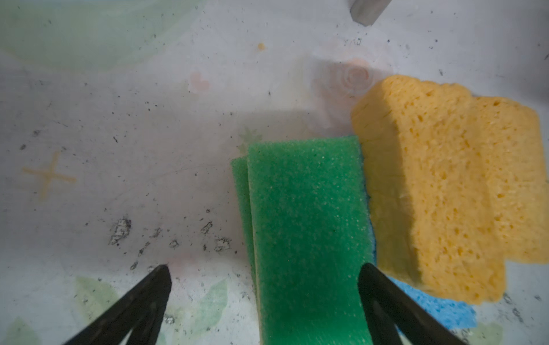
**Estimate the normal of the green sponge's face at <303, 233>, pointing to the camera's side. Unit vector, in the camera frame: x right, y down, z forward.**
x=0.09, y=-0.10, z=-0.99

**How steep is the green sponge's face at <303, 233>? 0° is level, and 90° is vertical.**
5°

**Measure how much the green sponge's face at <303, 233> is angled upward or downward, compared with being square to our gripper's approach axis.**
Up by 34°

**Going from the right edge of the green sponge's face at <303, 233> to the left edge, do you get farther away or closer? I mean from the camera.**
Closer

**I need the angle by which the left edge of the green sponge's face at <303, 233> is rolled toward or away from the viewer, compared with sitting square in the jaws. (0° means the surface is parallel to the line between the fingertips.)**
Toward by 2°

